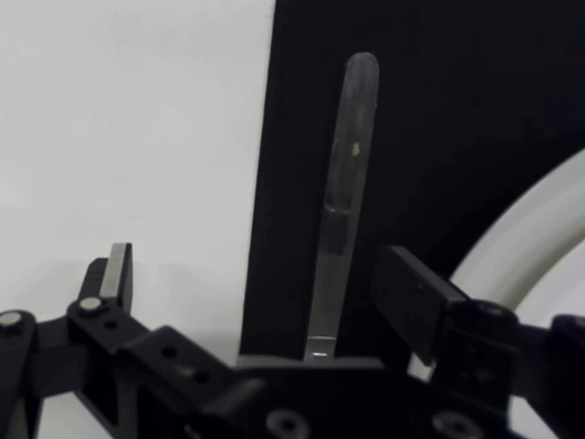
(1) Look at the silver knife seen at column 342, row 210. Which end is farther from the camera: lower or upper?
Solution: The lower end
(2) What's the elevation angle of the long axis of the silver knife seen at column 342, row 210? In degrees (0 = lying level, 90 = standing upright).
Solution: 0 deg
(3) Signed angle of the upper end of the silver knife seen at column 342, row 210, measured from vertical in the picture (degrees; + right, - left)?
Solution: 9
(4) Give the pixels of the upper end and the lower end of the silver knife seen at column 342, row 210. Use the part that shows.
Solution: column 366, row 52 and column 318, row 363
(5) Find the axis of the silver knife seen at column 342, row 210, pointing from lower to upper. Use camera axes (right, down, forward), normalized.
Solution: x=0.12, y=-0.96, z=-0.24
